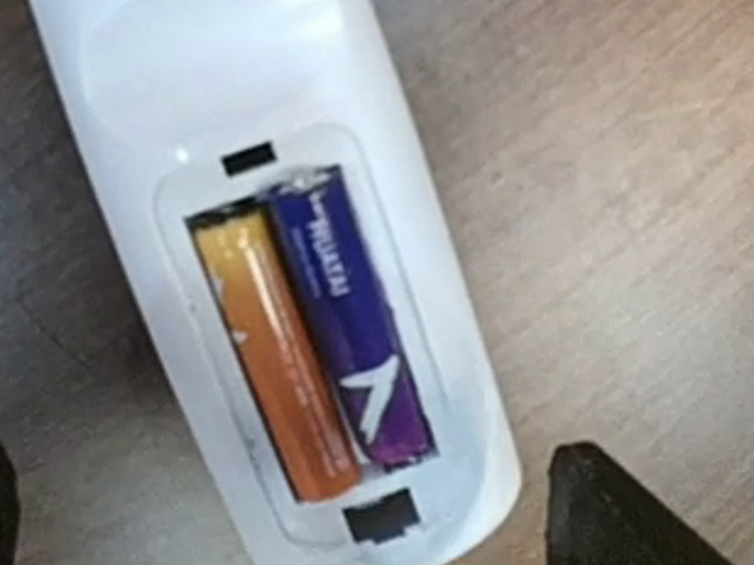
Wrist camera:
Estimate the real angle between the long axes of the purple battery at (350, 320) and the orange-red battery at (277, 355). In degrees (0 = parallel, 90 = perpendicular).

1°

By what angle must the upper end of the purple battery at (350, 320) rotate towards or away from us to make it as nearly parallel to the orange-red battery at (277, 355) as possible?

0°

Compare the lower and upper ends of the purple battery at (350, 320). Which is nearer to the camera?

Upper

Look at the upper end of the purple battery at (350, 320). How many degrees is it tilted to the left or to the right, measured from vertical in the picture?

Left by 20°

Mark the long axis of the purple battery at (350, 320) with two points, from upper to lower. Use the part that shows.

(299, 176) and (402, 465)

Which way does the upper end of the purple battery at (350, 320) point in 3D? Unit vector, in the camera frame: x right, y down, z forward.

x=-0.31, y=-0.90, z=-0.31

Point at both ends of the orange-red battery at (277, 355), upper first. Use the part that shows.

(222, 213) and (334, 496)

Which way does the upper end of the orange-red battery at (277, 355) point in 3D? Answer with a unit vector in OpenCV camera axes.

x=-0.32, y=-0.90, z=-0.30

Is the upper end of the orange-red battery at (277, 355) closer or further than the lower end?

Closer

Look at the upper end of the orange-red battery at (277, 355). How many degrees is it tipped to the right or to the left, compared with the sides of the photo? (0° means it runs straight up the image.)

Left by 22°

